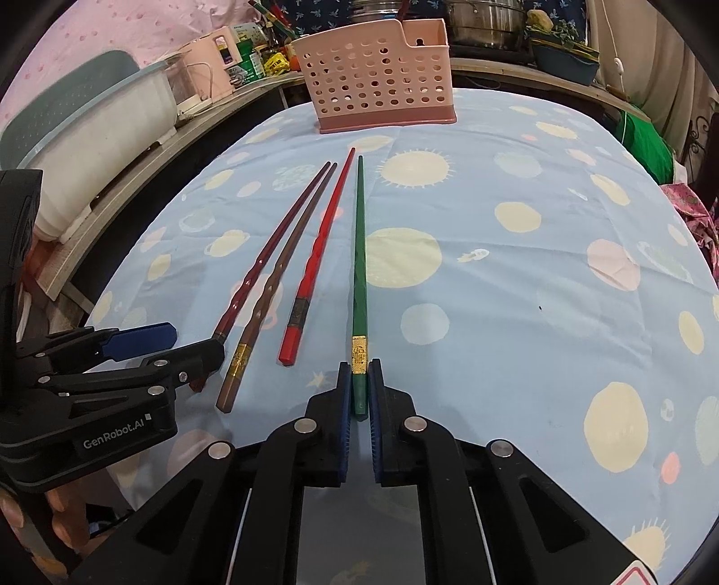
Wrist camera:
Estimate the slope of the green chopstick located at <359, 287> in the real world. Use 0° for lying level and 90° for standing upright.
1°
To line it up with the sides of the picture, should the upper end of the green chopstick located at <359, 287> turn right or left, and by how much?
0°
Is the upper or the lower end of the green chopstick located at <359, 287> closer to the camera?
The lower end
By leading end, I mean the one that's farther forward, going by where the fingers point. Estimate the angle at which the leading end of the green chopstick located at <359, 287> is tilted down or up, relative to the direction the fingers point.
Up by 39°
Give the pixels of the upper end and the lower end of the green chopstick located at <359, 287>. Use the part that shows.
<360, 155> and <359, 419>
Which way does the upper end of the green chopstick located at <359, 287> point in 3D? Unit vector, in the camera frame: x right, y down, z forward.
(0.00, -0.78, 0.62)
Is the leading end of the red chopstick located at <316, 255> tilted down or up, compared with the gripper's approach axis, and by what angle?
Up by 41°
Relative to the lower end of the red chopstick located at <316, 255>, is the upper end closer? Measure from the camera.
No
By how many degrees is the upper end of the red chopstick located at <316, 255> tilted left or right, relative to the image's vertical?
Right by 18°
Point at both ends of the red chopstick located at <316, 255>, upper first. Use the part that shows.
<353, 147> and <285, 365>
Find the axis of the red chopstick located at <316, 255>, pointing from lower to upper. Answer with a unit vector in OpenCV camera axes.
(0.13, -0.80, 0.59)
